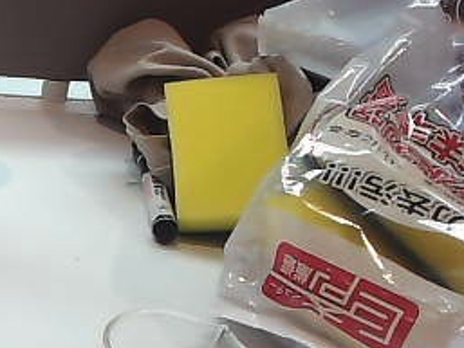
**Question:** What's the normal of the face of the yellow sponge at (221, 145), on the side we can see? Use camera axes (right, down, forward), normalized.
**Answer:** [0.03, -0.40, -0.92]

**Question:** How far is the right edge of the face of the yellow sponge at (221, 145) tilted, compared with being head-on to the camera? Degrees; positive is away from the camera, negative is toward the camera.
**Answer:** 1

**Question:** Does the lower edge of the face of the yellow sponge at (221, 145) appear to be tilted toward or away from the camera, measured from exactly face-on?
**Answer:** Toward.

